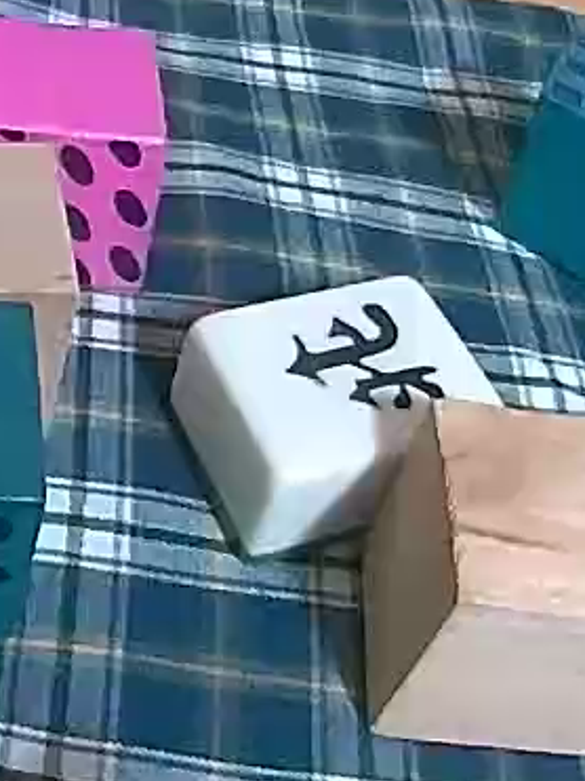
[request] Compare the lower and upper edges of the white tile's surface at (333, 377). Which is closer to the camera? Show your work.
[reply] Normal (right, down, forward): (0.26, -0.66, -0.70)
Result: lower
